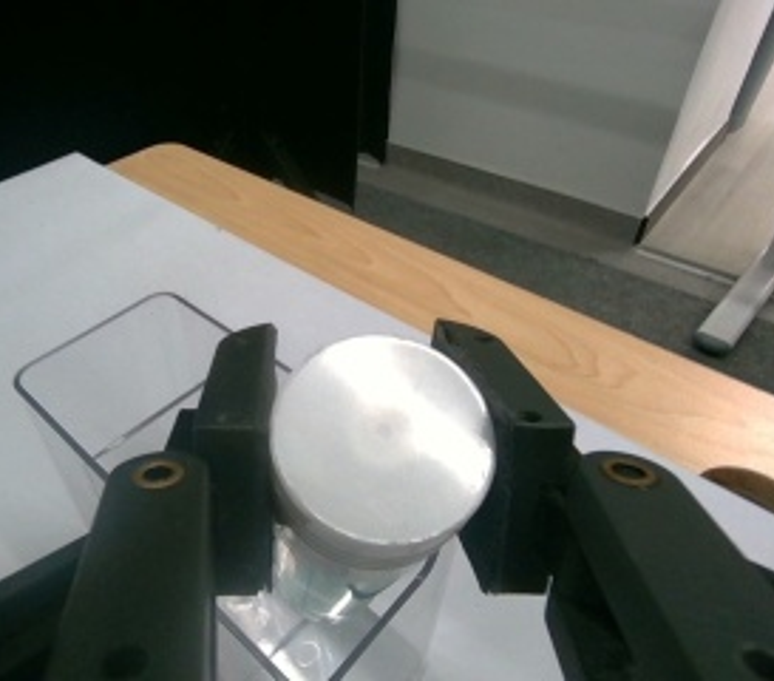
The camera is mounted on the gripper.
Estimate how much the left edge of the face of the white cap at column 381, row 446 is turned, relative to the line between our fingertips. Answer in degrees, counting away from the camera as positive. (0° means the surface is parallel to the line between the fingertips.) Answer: 1
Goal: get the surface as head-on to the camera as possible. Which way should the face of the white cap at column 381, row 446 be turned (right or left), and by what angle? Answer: Turn it 7° left.
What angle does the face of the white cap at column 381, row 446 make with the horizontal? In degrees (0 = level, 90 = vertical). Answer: 18°.
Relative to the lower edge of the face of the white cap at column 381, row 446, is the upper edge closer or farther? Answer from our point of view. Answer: Farther.
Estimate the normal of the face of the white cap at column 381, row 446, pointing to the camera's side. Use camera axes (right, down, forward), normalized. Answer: (0.12, -0.51, -0.85)
